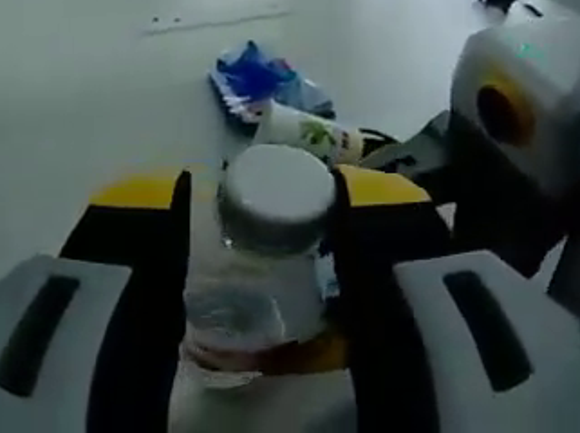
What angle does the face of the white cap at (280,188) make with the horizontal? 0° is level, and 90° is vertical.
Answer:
10 deg
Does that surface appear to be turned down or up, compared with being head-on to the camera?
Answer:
up
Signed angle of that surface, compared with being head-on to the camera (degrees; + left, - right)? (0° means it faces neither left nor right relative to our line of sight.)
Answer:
-9
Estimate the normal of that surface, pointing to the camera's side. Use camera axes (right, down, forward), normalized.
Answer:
x=0.15, y=-0.48, z=-0.86
